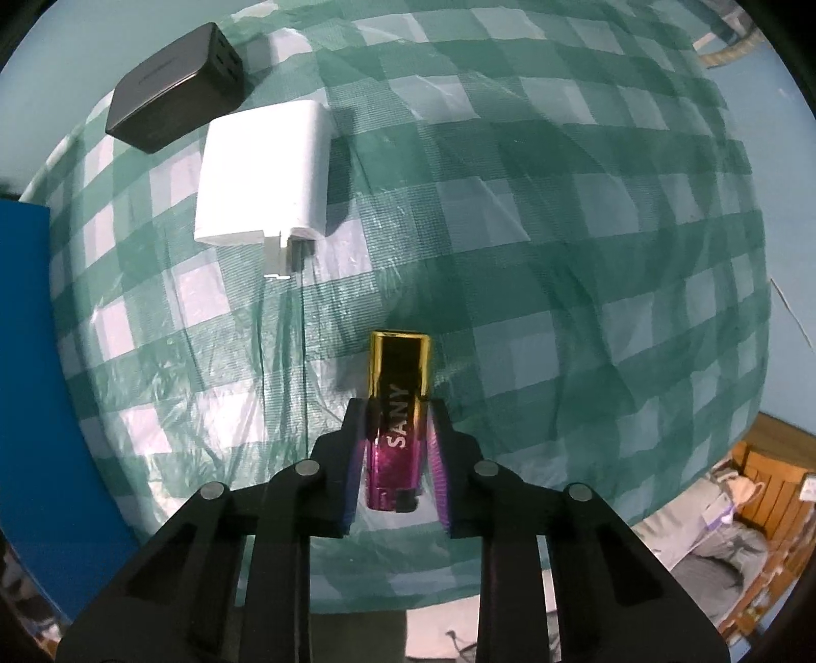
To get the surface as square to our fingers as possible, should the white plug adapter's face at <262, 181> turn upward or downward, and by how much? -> Turn it 5 degrees down
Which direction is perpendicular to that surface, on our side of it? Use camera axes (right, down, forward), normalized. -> [0.04, 0.17, -0.99]
